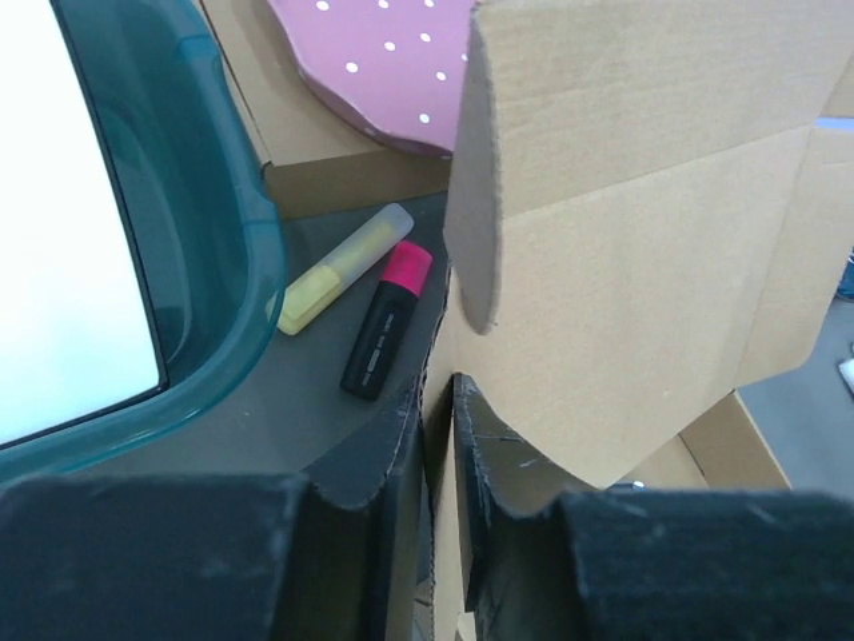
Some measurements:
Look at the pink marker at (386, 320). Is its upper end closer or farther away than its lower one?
Farther away.
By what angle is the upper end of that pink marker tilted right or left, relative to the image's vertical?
23 degrees right.
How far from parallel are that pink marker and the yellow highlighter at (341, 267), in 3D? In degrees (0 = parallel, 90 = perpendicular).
21 degrees.
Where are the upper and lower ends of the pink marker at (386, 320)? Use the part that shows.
(417, 246) and (355, 395)
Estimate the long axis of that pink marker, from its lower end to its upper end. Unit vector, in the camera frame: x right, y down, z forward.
(0.33, -0.86, 0.39)
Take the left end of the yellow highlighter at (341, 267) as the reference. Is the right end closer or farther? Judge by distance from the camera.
Farther.
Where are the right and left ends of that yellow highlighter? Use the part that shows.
(405, 211) and (275, 325)
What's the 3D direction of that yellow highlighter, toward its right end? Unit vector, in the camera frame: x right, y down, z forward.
(0.57, -0.63, 0.53)
